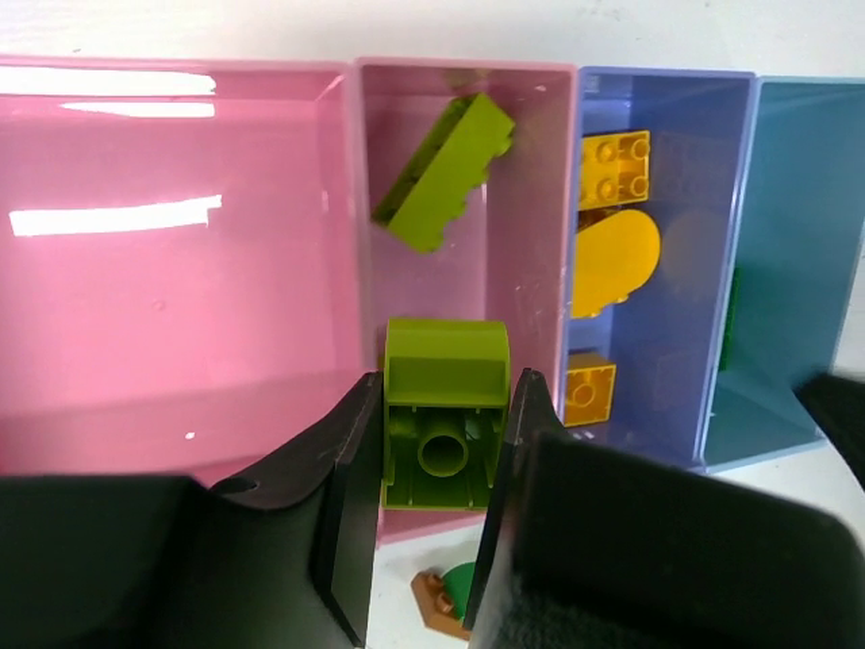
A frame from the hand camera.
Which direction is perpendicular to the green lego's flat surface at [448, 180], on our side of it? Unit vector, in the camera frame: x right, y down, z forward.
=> [0.29, 0.27, -0.92]
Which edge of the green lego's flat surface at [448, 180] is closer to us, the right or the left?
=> left
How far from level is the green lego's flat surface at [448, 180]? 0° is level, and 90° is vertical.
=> 1 degree
